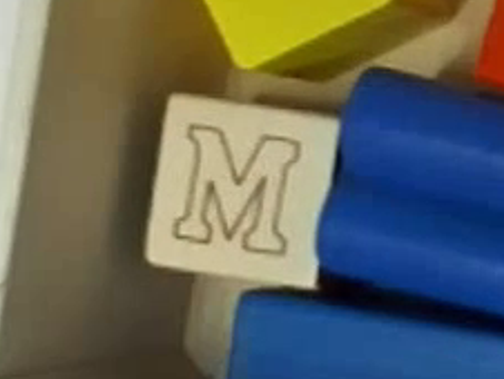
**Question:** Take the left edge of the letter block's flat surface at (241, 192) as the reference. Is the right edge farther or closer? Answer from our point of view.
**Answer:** closer

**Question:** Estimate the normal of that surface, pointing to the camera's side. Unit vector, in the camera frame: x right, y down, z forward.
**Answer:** (-0.45, -0.07, -0.89)

